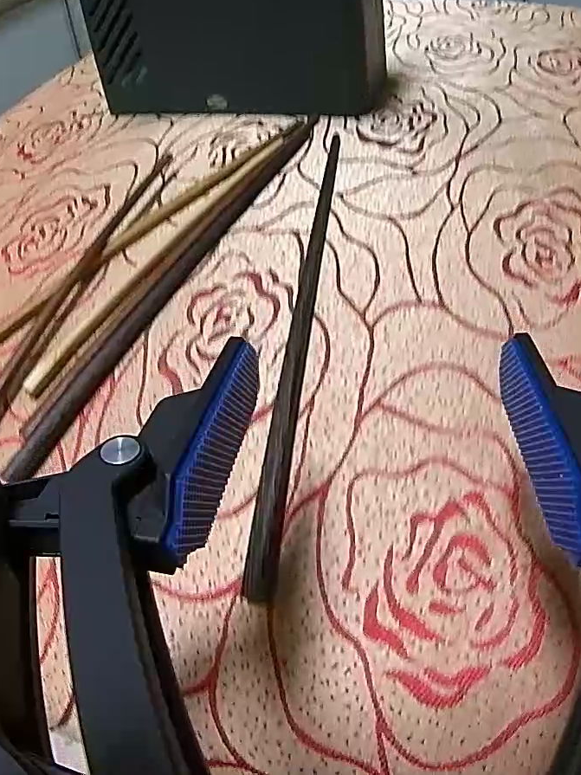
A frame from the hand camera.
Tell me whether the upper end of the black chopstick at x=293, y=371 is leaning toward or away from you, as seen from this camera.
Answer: away
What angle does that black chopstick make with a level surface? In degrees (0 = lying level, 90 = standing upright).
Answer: 0°
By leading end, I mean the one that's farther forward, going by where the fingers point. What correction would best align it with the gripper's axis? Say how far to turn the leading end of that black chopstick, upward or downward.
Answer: turn it down by 22°
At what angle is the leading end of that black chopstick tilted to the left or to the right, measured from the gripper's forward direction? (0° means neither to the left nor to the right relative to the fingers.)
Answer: right by 2°
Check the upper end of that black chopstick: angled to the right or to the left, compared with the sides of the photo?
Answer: right
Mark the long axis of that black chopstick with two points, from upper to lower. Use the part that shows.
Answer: x=337, y=135 and x=257, y=604
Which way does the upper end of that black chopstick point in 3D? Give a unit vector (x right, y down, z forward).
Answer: x=0.14, y=-0.82, z=0.56
